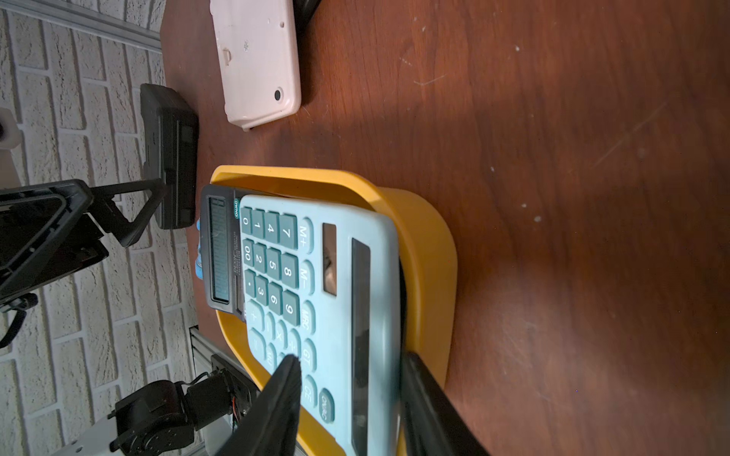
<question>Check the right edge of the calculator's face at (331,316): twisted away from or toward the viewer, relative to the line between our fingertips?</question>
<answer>Toward the viewer</answer>
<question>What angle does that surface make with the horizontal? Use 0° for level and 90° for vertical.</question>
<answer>4°</answer>
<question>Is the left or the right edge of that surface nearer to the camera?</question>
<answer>The right edge</answer>
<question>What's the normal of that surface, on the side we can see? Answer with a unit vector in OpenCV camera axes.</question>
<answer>x=-0.69, y=0.04, z=-0.73</answer>
